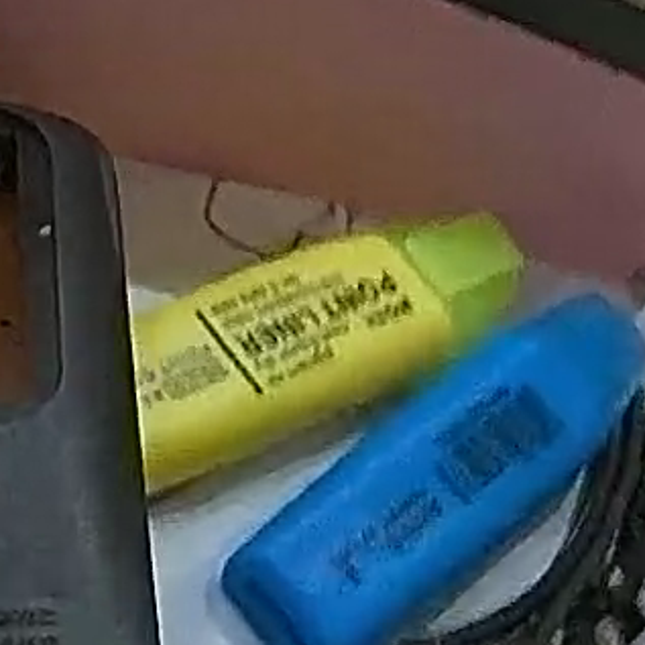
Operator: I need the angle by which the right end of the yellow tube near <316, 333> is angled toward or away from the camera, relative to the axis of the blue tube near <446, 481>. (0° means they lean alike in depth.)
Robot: 0°.
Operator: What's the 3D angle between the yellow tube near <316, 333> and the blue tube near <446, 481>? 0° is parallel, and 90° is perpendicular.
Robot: 7°.
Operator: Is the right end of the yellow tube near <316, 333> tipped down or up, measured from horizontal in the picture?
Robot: Up.
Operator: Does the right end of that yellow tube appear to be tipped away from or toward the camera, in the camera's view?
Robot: Away from the camera.
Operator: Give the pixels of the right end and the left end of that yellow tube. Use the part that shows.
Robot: <516, 247> and <115, 419>
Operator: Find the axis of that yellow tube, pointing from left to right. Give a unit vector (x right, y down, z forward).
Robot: [0.65, -0.27, 0.71]
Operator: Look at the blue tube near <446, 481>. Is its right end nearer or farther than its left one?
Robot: Farther.
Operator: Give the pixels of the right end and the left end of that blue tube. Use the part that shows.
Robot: <626, 314> and <260, 643>
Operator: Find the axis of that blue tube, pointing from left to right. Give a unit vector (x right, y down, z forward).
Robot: [0.59, -0.38, 0.71]
